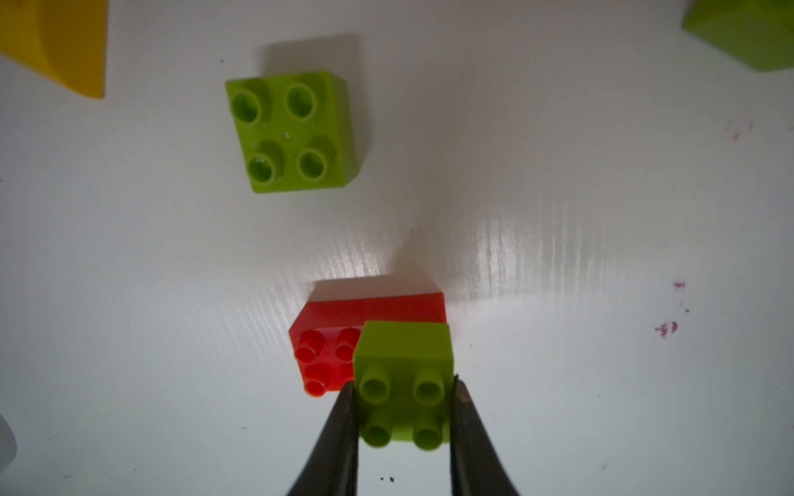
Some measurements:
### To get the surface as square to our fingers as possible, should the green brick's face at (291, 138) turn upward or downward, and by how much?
Turn it 7 deg down.

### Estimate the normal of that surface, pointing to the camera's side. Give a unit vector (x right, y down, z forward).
x=-0.06, y=0.34, z=-0.94

